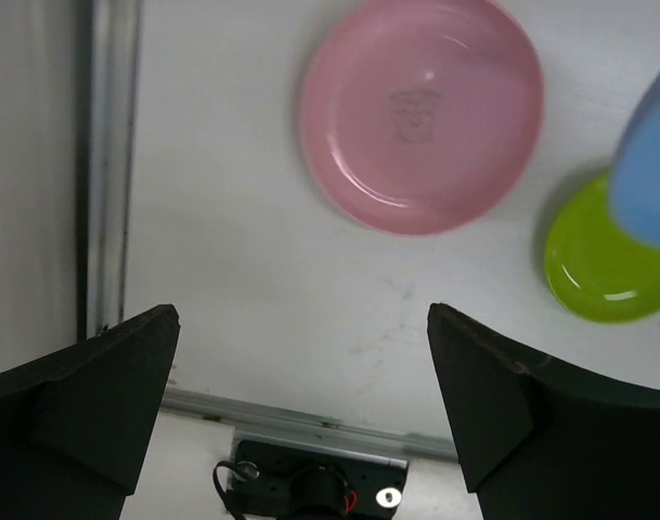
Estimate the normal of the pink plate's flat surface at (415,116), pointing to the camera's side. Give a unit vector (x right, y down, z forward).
[-0.03, 0.31, -0.95]
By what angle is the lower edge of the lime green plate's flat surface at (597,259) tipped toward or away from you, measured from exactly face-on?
22 deg away from me
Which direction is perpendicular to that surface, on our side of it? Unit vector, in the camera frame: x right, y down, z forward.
[0.01, 0.32, -0.95]
